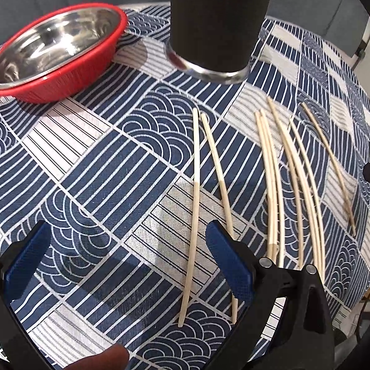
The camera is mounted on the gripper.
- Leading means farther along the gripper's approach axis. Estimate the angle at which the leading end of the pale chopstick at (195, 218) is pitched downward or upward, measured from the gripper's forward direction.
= 55 deg upward
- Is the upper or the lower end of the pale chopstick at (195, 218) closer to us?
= the lower end
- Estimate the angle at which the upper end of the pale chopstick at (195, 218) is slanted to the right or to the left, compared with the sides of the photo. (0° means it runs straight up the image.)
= 4 deg to the right
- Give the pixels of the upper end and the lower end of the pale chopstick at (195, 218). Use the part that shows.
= (194, 107) and (179, 327)
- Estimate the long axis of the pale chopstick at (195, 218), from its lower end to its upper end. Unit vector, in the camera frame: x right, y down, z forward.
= x=0.04, y=-0.96, z=0.27
